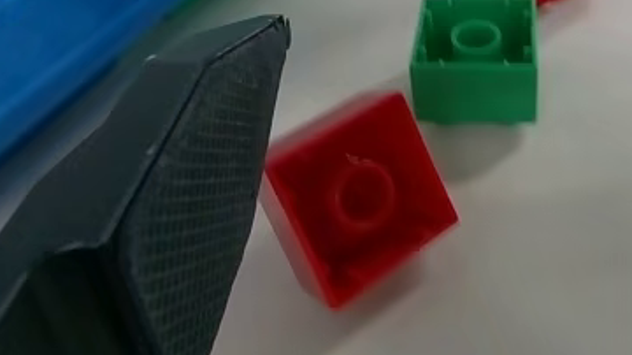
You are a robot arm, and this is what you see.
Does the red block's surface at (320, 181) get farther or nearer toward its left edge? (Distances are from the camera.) nearer
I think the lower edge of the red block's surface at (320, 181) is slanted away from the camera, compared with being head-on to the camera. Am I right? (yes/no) yes
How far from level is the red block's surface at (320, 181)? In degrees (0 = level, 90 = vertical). 58 degrees
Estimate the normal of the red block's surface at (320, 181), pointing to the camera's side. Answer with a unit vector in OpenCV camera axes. (0.18, 0.21, -0.96)
